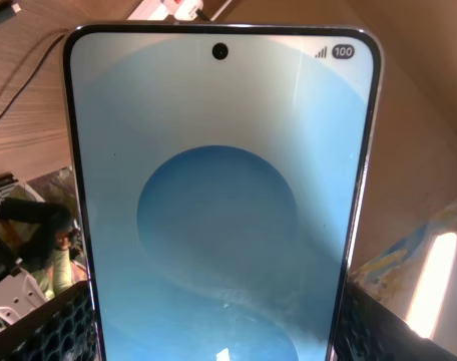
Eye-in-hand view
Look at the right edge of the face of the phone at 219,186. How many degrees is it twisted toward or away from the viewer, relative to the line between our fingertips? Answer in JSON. {"direction": "toward", "degrees": 1}
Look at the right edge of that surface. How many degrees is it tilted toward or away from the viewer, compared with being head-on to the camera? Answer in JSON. {"direction": "toward", "degrees": 1}
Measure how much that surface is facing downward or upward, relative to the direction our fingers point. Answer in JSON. {"direction": "up", "degrees": 8}
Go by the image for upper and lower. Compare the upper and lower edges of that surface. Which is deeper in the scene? the lower edge
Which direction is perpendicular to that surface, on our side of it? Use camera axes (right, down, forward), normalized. (0.01, 0.31, -0.95)
